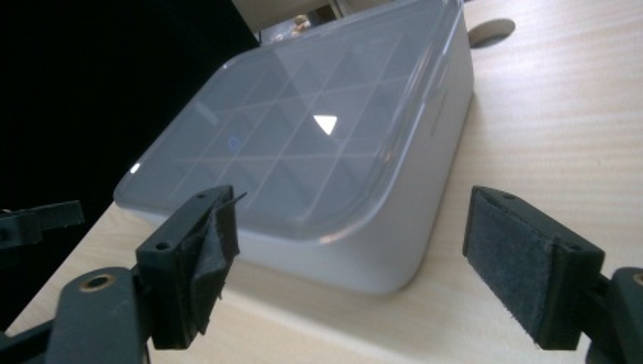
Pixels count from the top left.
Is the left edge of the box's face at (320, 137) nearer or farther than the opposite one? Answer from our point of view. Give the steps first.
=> Normal (right, down, forward): [-0.46, -0.62, -0.64]
Result: farther
